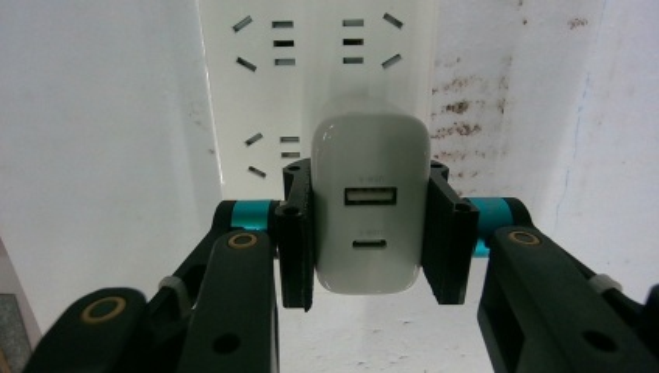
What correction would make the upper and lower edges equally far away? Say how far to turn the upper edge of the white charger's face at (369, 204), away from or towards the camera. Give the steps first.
Normal (right, down, forward): x=0.02, y=0.26, z=-0.96
Result: turn it 19 deg away from the camera
